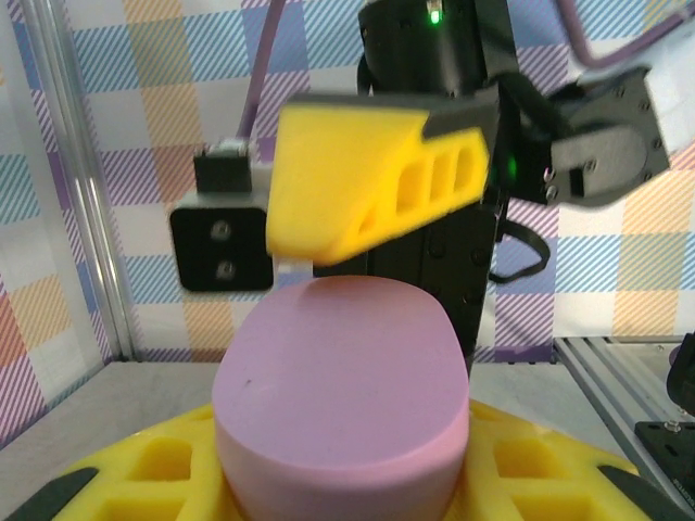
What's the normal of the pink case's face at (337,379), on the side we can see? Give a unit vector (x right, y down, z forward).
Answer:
(-0.01, -0.90, -0.44)
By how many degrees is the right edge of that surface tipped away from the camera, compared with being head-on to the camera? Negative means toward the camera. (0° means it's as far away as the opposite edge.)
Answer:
-2
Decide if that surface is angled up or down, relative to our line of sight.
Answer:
up
